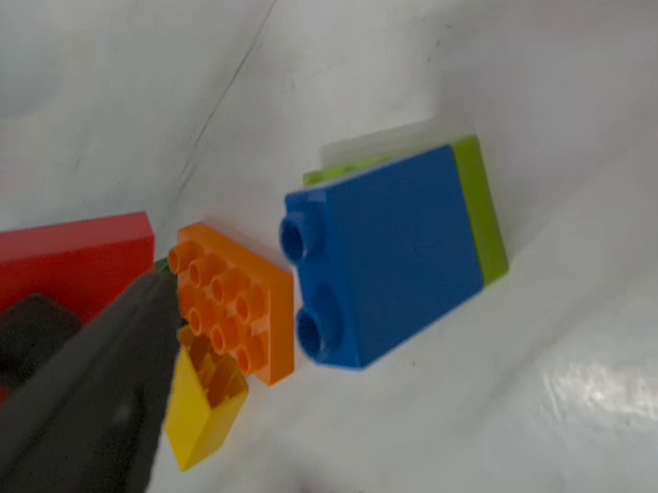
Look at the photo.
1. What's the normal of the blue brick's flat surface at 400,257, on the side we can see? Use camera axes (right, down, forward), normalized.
x=0.56, y=-0.06, z=-0.83
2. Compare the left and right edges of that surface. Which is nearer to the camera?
the left edge
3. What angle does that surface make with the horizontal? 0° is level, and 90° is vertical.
88 deg
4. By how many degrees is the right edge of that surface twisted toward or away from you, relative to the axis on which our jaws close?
42 deg away from me
